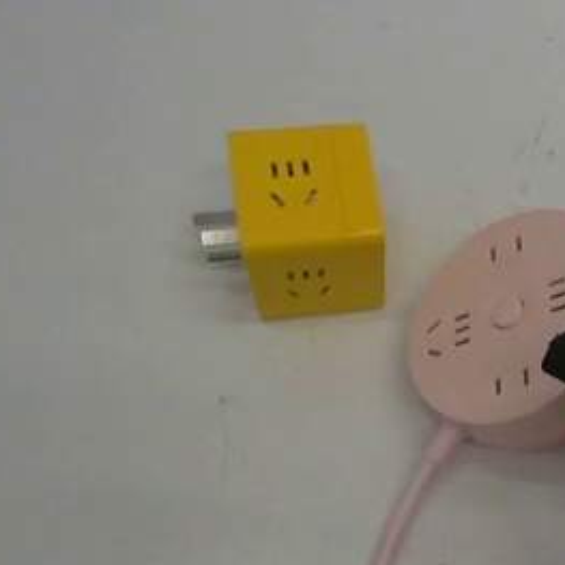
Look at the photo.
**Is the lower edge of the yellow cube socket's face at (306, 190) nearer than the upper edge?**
yes

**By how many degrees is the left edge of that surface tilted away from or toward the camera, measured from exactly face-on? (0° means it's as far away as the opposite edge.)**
4° away

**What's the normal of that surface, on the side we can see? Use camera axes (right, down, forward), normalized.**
(-0.09, -0.50, -0.86)

